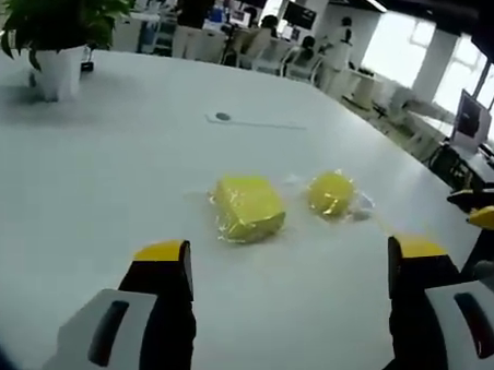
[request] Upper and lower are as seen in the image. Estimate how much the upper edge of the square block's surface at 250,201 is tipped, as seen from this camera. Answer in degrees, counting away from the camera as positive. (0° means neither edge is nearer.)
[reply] 44
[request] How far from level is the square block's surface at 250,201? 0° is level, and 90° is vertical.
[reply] 2 degrees.
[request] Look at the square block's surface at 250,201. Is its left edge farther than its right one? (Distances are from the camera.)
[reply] No.
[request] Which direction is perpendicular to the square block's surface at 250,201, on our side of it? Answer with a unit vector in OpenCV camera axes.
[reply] (0.25, -0.71, -0.66)
